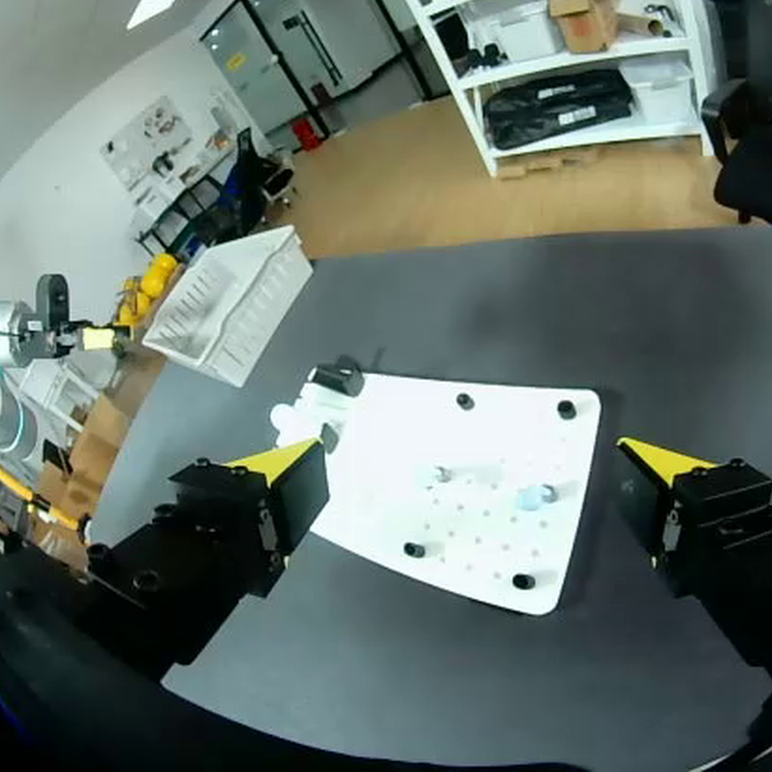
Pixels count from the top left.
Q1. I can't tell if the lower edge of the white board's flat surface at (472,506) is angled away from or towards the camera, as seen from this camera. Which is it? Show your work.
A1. Normal (right, down, forward): (-0.53, -0.49, -0.69)
Result: Towards.

